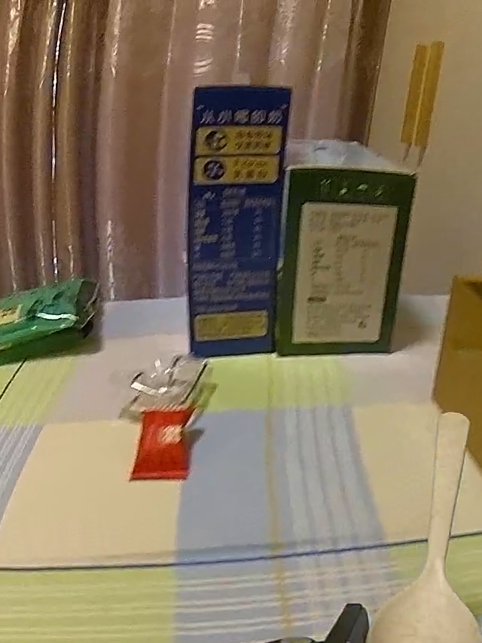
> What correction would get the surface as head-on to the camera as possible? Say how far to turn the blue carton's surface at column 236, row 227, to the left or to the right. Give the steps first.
Normal (right, down, forward): x=0.07, y=0.40, z=-0.92
Result: turn it to the left by 3°
